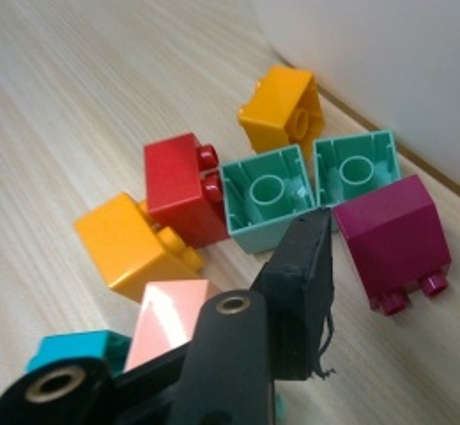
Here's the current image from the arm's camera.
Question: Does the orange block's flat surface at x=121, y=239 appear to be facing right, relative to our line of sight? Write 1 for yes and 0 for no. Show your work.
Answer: Normal (right, down, forward): (-0.34, -0.47, -0.81)
Result: 0

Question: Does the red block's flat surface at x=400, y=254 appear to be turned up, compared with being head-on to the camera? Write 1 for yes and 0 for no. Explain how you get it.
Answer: Normal (right, down, forward): (-0.10, 0.34, -0.94)
Result: 0

